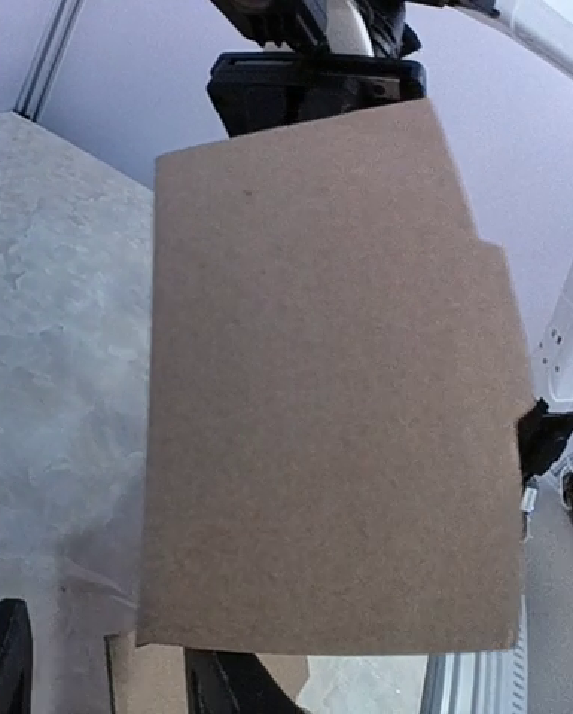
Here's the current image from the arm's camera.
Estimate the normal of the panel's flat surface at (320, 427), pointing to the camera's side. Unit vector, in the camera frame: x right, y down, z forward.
x=-0.10, y=-0.37, z=-0.92
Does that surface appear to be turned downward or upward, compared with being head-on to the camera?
up
